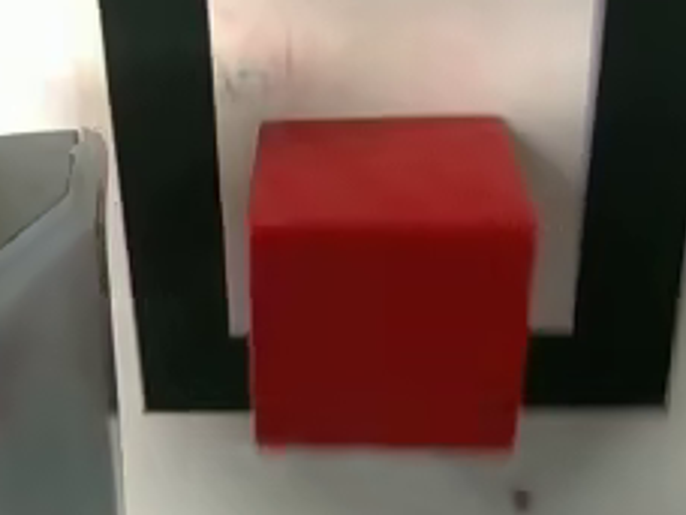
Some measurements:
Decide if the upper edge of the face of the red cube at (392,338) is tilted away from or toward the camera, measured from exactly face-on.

Toward the camera.

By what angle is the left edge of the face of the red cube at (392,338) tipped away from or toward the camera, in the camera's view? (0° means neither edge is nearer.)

4 degrees toward the camera.

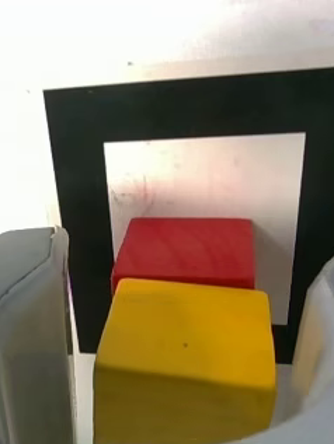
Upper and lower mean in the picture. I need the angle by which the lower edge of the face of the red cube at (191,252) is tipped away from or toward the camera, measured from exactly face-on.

60 degrees toward the camera.

